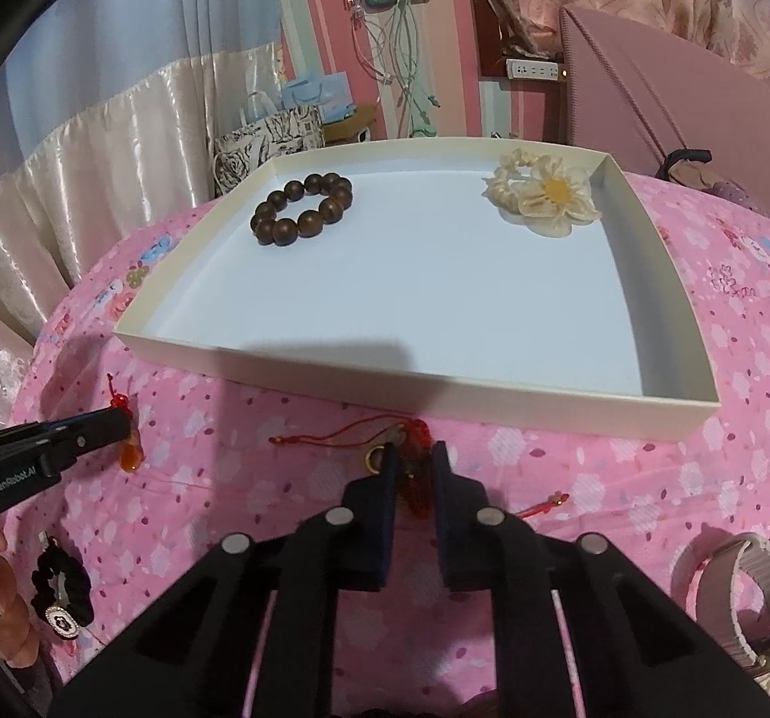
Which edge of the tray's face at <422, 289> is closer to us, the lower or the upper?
Lower

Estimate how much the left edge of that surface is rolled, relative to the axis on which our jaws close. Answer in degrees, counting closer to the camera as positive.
-8

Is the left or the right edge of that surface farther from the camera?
Left

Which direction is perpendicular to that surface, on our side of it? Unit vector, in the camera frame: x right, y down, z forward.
[-0.19, -0.57, -0.80]

